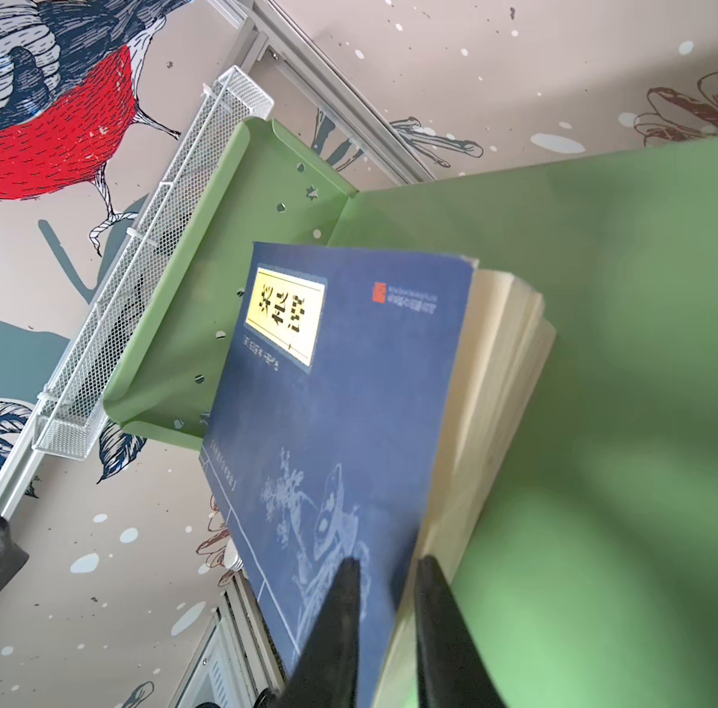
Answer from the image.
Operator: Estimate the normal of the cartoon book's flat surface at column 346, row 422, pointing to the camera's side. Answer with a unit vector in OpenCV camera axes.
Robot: (-0.83, -0.18, -0.53)
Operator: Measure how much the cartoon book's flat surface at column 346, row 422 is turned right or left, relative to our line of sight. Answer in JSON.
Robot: {"direction": "left", "degrees": 58}
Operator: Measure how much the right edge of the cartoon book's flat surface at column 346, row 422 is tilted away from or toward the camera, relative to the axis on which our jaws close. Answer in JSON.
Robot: {"direction": "toward", "degrees": 53}
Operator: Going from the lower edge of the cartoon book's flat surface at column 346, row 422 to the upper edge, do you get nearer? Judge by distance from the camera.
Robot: no
